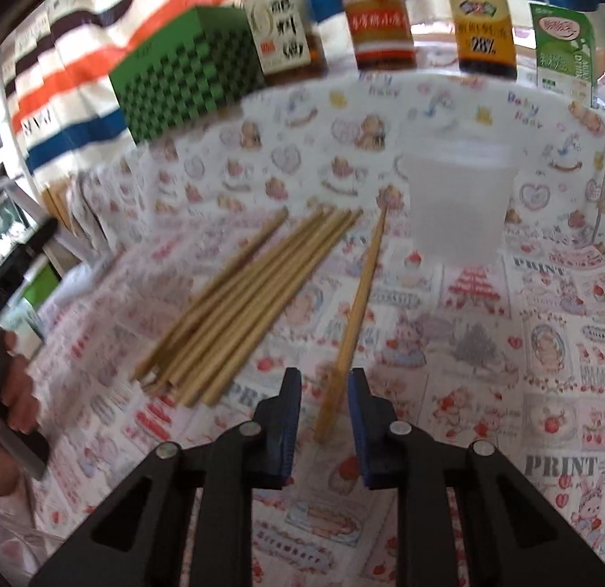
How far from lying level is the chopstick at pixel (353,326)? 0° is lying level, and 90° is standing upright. 0 deg
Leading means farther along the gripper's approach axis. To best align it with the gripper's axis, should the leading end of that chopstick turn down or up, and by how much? turn it down by 34 deg
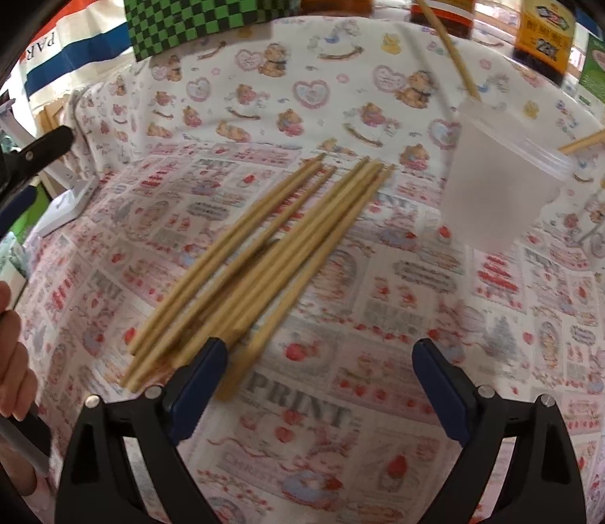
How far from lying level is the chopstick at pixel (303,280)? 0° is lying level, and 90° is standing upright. 0 deg
